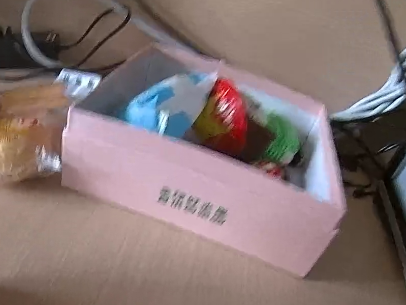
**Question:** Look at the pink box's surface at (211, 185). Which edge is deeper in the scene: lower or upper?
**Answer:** Lower.

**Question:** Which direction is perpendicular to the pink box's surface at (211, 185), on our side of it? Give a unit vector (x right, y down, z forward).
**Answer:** [-0.17, 0.45, -0.88]

